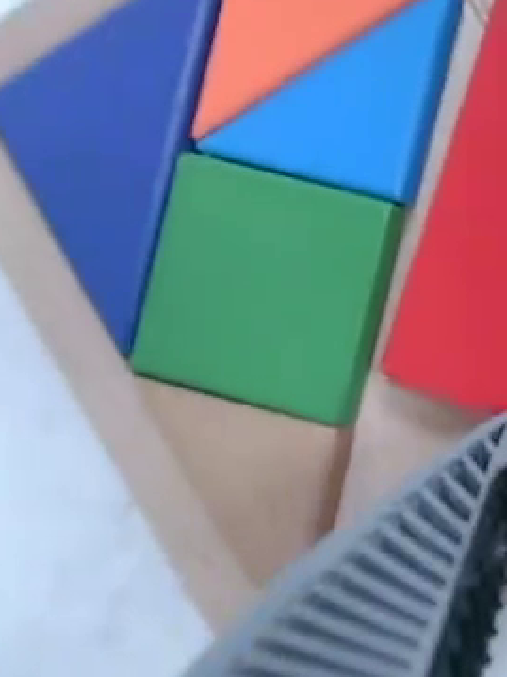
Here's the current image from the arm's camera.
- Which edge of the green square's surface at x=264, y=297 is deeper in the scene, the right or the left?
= the left edge
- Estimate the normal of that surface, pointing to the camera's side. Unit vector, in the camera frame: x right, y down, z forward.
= (-0.43, 0.07, -0.90)
